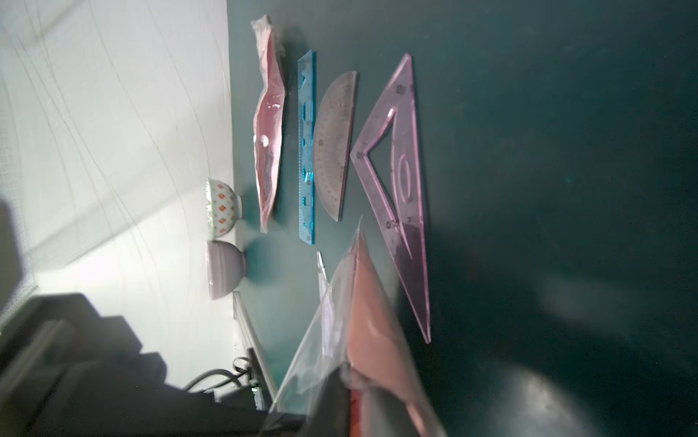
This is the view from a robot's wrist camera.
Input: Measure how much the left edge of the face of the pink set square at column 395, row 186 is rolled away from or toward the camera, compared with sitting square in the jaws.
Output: 54° away
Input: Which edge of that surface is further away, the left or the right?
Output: left
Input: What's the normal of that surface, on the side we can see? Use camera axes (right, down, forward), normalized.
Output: x=-0.82, y=0.06, z=-0.57
